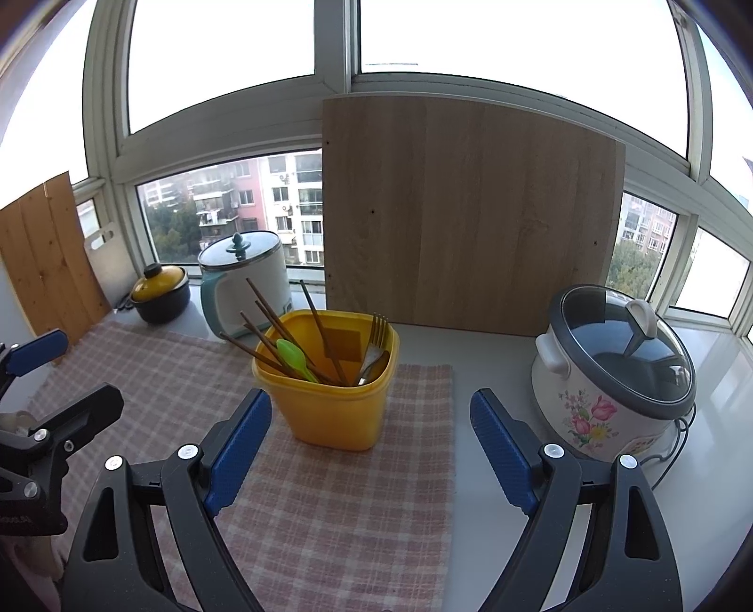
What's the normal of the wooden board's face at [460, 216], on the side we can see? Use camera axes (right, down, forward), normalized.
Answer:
[-0.18, 0.43, -0.89]
